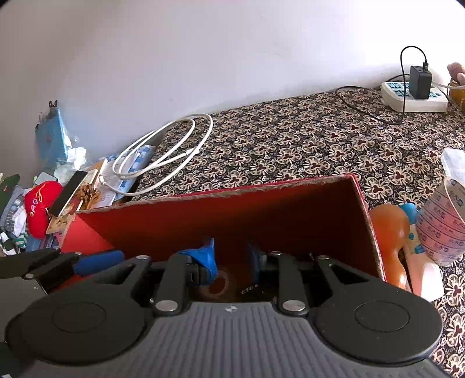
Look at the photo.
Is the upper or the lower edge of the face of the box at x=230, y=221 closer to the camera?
upper
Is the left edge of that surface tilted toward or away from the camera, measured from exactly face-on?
away
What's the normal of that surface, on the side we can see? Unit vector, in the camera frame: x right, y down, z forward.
(-0.10, 0.71, -0.70)
